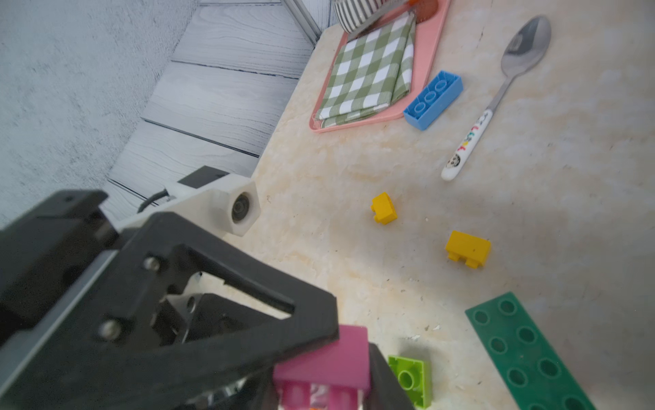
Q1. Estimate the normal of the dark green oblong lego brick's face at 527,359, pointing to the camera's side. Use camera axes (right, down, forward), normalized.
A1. [-0.58, -0.43, -0.69]

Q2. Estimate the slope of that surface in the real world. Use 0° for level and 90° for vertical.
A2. 2°.

